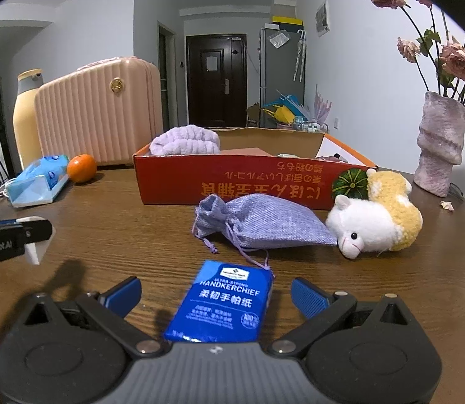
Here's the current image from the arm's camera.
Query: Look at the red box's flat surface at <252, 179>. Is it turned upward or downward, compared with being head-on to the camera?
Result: Downward
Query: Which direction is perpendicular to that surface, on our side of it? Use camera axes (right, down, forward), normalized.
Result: x=-0.02, y=0.50, z=-0.87
